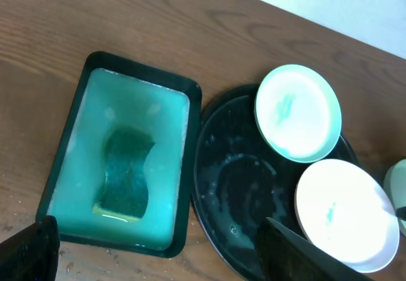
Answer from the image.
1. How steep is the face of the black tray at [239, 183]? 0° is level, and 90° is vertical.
2°
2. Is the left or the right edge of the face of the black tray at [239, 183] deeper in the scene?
Right
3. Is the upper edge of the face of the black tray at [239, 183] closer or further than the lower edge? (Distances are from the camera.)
Further
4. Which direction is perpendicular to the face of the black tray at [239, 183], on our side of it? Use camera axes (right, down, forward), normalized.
(0.43, -0.30, -0.85)
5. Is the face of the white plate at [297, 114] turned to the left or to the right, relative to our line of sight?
Right
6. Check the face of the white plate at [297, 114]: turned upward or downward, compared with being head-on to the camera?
Up
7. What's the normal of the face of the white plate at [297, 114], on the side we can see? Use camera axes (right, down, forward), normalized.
(0.43, -0.16, -0.89)
